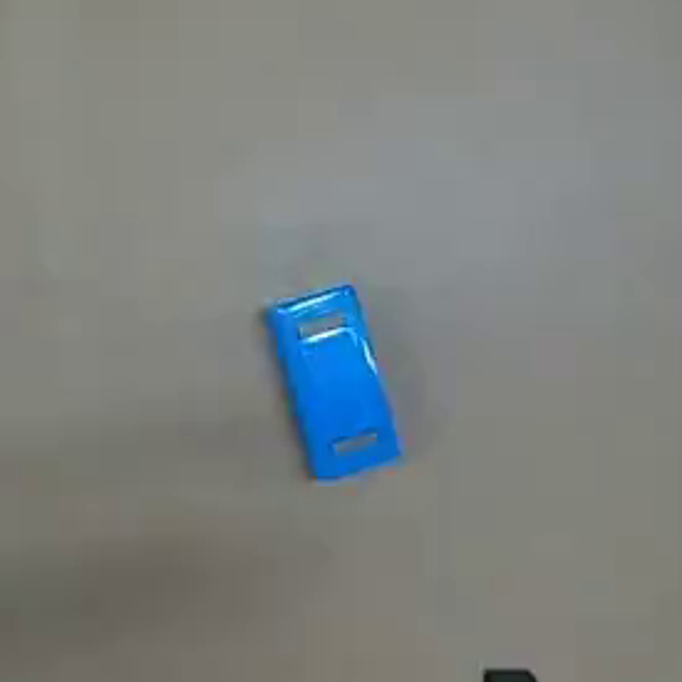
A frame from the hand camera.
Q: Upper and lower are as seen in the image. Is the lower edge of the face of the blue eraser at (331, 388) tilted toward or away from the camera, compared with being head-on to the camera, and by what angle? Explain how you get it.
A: Normal (right, down, forward): x=0.10, y=0.00, z=-1.00
Result: 3 degrees away
